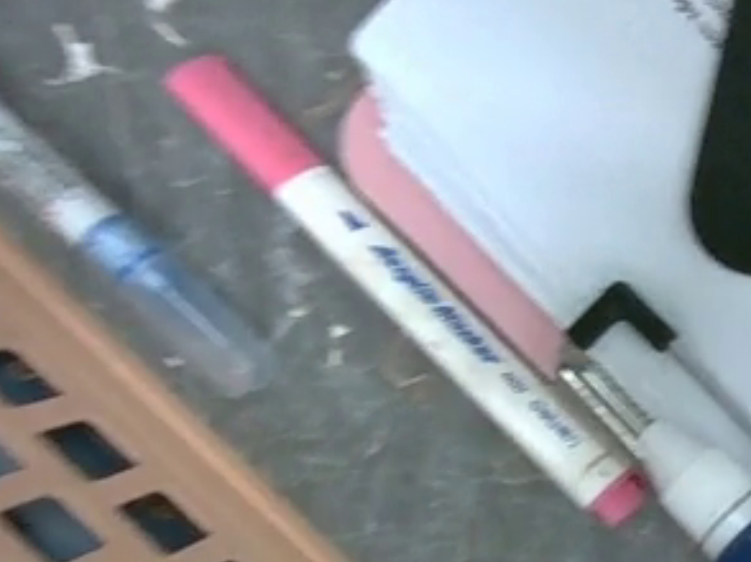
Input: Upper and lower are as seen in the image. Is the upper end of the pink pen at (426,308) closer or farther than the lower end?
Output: farther
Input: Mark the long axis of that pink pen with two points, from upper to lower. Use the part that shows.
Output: (183,64) and (630,513)
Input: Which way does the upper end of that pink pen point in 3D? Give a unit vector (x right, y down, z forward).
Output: [-0.65, -0.69, 0.31]
